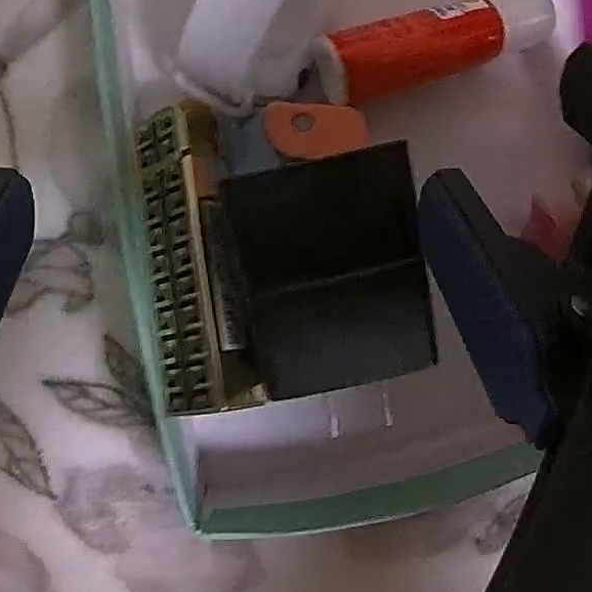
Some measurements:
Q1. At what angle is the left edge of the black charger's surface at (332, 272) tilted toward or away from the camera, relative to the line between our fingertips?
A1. 4° away

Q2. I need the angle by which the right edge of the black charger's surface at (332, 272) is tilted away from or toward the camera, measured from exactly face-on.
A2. 7° away

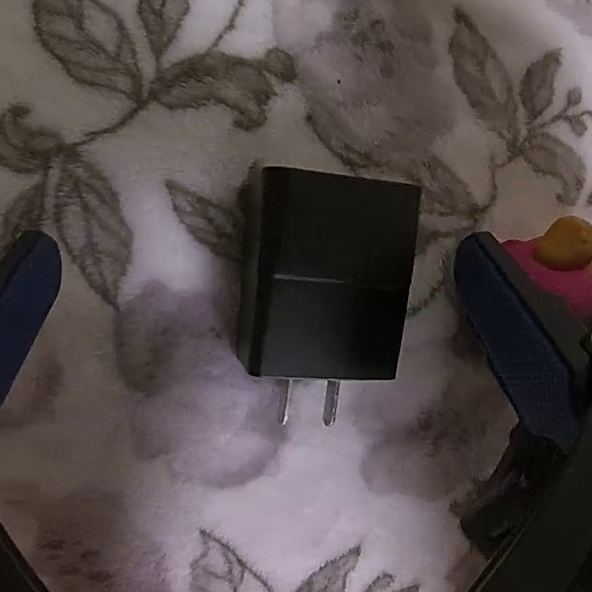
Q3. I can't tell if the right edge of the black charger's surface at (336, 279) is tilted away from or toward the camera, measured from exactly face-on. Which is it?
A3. away

